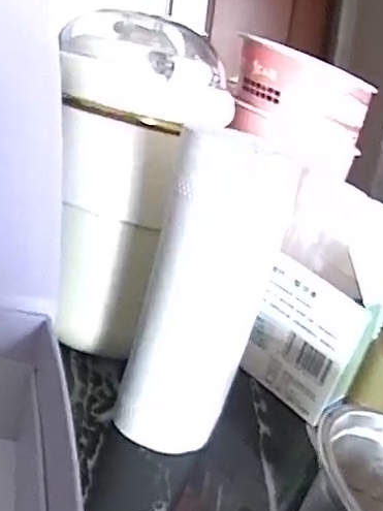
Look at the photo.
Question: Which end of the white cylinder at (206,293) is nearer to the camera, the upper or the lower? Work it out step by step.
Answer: Ends: upper (253,136); lower (146,449)
Axis, lower to upper (right, down, forward): (0.32, -0.90, -0.30)
Result: Upper.

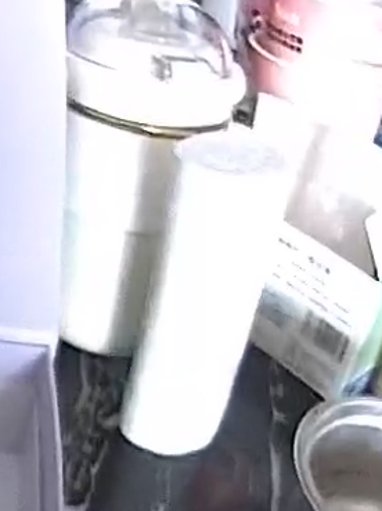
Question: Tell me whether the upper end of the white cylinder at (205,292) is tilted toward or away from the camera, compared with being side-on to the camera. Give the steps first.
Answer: Ends: upper (238,127); lower (162,455)
Axis, lower to upper (right, down, forward): (0.20, -0.87, -0.46)
Result: Toward.

